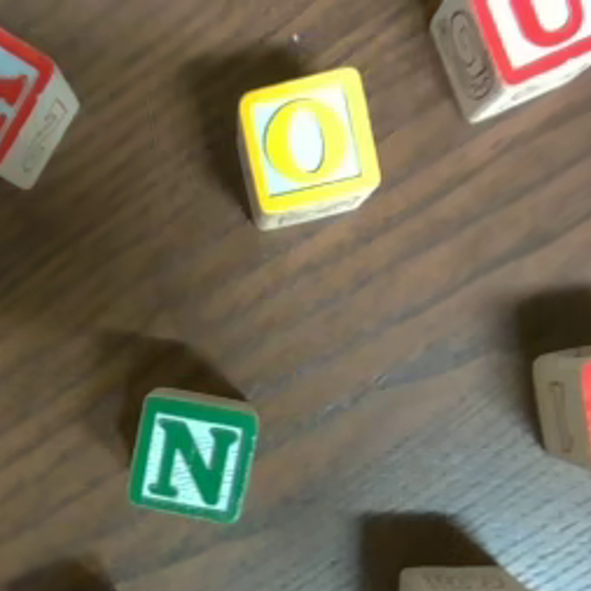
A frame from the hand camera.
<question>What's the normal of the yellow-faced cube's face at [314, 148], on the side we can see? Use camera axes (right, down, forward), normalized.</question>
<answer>x=0.07, y=-0.06, z=-1.00</answer>
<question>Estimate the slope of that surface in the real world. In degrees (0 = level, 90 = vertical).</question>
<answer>1°.</answer>
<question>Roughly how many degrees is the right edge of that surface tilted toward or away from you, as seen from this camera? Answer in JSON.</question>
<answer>{"direction": "away", "degrees": 5}</answer>
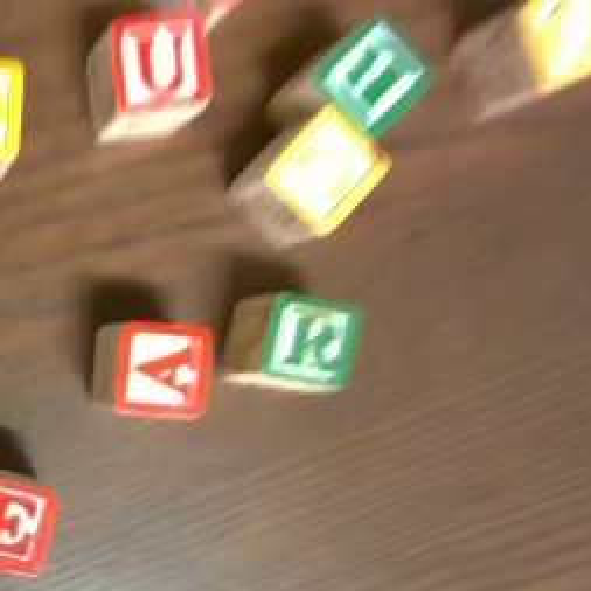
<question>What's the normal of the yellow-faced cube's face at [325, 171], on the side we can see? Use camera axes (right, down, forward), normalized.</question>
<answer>x=0.48, y=-0.03, z=-0.88</answer>
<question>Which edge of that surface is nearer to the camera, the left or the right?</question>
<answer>The left edge.</answer>
